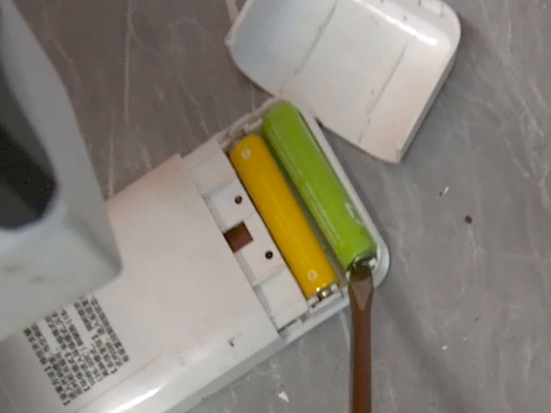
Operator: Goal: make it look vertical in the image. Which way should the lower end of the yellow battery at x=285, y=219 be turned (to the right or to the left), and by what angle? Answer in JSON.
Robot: {"turn": "left", "degrees": 28}
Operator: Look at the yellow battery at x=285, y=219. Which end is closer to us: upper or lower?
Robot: the lower end
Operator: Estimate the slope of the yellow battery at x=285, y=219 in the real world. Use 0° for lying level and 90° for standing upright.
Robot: 1°
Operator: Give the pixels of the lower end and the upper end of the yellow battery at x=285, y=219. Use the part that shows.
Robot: x=325, y=293 and x=241, y=138
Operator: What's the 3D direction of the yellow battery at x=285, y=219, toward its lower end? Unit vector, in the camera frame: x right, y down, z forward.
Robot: [0.47, 0.78, -0.41]
